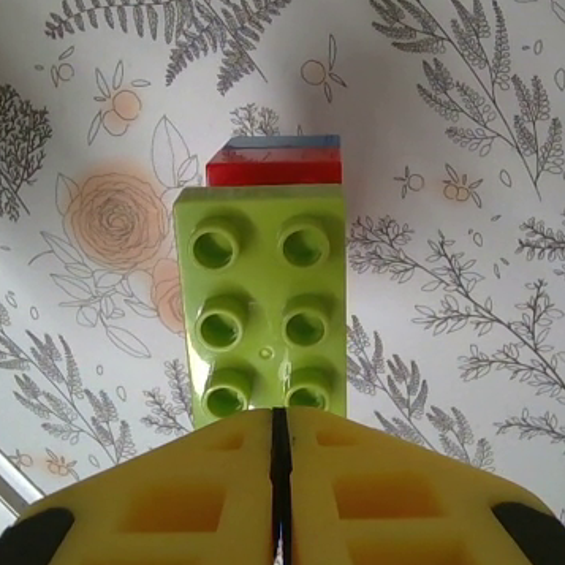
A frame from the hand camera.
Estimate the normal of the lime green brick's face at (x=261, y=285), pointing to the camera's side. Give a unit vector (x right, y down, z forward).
(-0.04, 0.41, -0.91)
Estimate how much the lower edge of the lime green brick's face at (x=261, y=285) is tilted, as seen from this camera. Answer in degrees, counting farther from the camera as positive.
25
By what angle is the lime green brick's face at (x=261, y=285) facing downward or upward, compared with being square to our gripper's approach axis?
8 degrees upward
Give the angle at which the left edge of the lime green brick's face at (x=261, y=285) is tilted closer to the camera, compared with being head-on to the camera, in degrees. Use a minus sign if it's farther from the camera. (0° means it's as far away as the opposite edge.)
-4
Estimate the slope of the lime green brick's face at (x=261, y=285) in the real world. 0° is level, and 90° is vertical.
3 degrees
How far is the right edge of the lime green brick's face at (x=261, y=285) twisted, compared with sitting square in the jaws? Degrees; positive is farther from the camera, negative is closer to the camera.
-3
